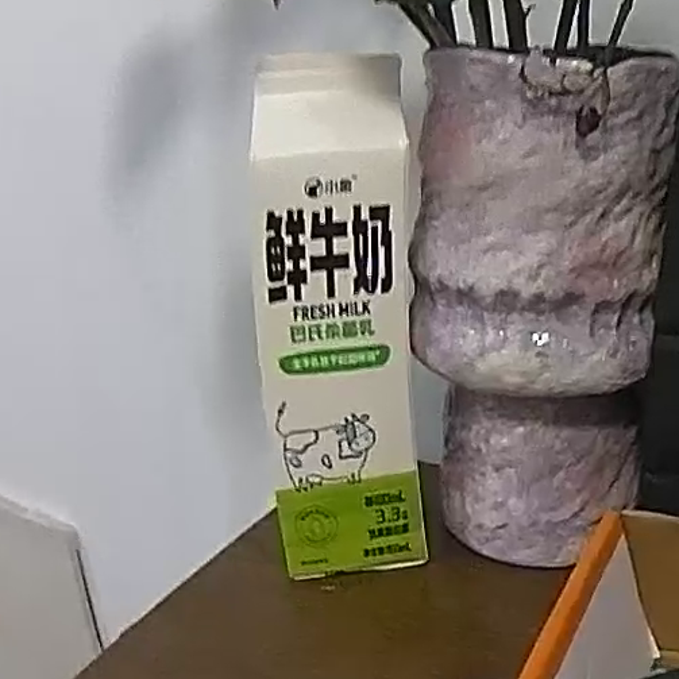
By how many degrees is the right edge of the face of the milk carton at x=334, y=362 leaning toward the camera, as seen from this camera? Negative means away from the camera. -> -3
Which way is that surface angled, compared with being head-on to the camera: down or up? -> Down.
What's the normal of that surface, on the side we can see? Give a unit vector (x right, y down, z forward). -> x=0.06, y=0.29, z=-0.96
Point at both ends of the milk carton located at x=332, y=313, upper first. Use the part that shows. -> x=336, y=53 and x=357, y=572
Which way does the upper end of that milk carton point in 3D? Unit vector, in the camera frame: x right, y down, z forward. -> x=-0.06, y=-0.96, z=-0.26
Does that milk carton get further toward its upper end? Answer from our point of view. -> No.
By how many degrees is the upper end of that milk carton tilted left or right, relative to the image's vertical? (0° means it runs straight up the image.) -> 2° left.
